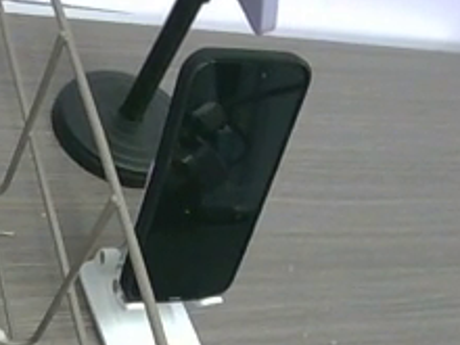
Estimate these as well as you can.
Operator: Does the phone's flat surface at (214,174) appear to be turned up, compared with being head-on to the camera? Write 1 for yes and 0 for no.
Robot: 0
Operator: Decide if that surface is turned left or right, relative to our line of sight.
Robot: right
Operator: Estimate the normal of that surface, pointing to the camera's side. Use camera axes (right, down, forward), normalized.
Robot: x=0.47, y=0.49, z=-0.74
